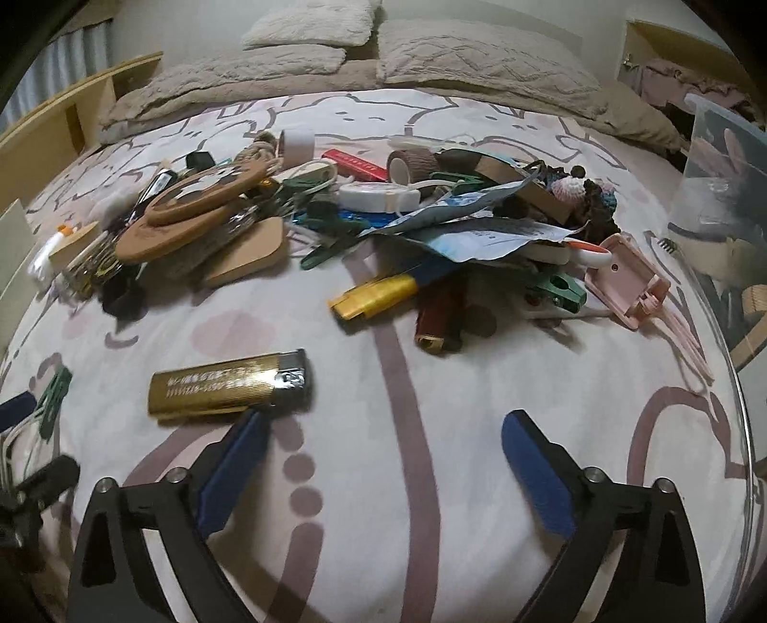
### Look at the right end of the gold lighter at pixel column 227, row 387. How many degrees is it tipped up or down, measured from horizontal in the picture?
Up by 9°.

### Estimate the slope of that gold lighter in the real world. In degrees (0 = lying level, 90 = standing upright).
1°.

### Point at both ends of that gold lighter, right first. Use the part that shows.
column 309, row 373 and column 146, row 399

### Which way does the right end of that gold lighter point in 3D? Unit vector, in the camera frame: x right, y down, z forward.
[0.97, -0.17, 0.16]

